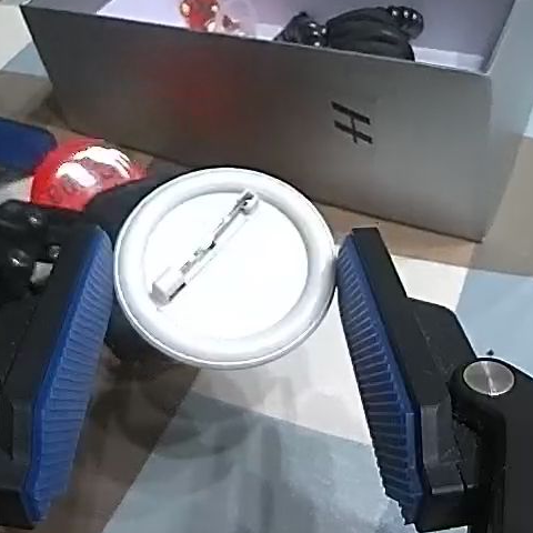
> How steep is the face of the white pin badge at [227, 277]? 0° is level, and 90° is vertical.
23 degrees.
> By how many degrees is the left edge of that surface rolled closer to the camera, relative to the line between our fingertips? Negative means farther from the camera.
1
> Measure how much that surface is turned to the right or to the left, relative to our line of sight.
To the right by 1 degree.
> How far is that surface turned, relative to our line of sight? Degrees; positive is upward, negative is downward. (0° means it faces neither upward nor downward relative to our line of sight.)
19
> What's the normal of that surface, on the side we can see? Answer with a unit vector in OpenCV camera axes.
[0.07, -0.35, -0.94]
